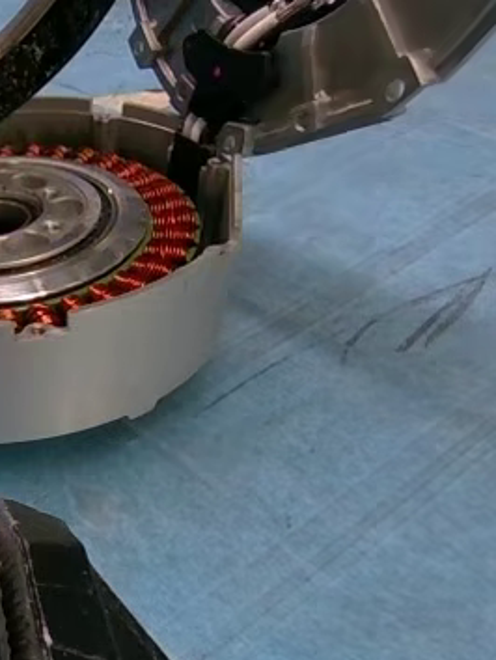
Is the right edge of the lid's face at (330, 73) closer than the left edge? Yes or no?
yes
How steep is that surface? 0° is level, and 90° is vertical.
78°
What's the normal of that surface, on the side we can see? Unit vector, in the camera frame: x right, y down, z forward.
(-0.67, 0.16, -0.73)
